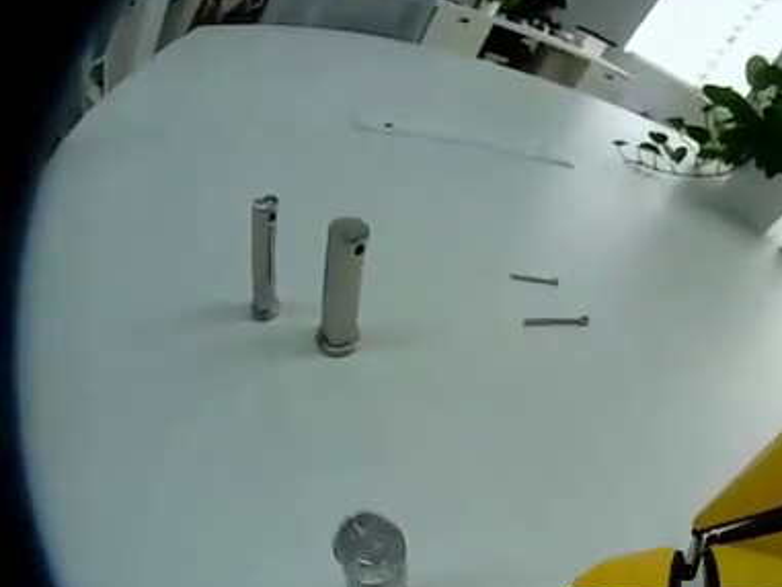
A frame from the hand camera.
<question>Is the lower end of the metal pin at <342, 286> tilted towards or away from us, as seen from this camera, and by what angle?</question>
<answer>away by 39 degrees</answer>
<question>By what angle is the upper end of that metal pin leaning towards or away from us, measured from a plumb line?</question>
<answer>away by 1 degree</answer>
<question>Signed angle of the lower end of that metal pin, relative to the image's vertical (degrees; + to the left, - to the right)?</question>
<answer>5</answer>
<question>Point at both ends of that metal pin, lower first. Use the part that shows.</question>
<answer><338, 356> and <351, 217></answer>
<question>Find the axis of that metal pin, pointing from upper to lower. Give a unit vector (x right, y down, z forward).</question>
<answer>[-0.13, 0.77, 0.62]</answer>
